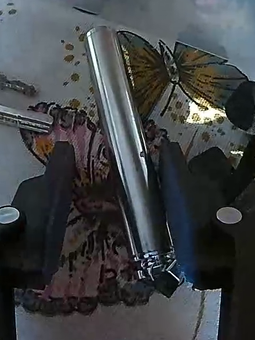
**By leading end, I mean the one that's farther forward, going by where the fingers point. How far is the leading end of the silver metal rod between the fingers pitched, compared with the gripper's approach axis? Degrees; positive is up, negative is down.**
39

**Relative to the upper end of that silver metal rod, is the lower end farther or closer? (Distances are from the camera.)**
closer

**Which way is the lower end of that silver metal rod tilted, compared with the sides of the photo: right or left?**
right

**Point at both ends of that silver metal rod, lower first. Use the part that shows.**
x=158, y=272 and x=98, y=26

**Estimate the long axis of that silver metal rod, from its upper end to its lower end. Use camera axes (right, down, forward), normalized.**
x=0.22, y=0.92, z=-0.31

